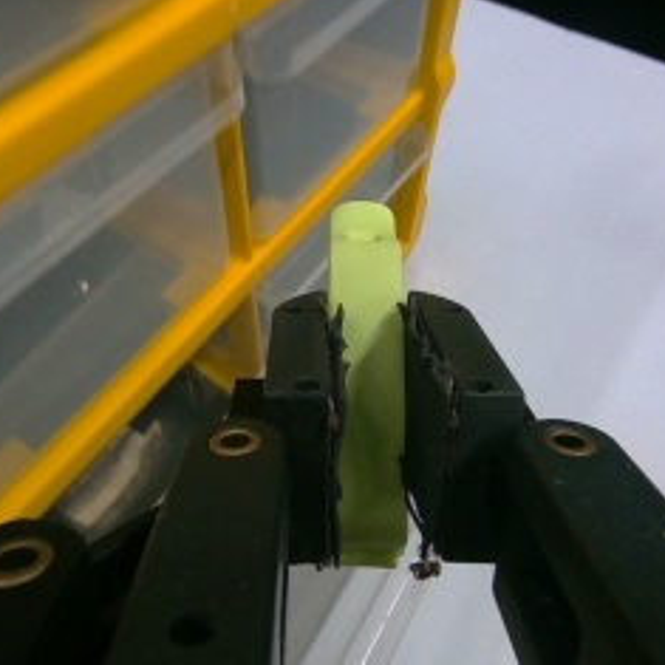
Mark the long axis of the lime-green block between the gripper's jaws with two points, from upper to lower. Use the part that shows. (366, 201) and (377, 567)
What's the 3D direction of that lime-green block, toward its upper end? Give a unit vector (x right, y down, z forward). x=-0.01, y=-0.96, z=0.28
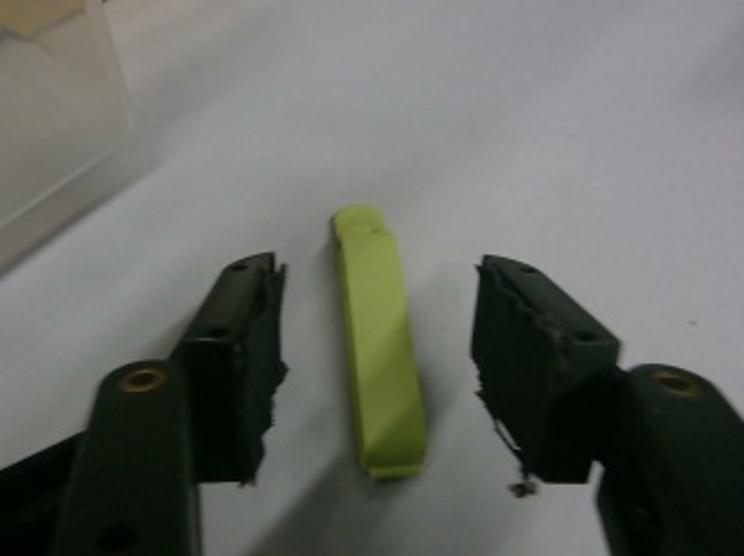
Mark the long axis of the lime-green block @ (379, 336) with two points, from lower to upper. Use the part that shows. (397, 476) and (361, 205)
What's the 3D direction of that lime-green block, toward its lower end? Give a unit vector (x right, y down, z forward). x=0.12, y=0.90, z=-0.41
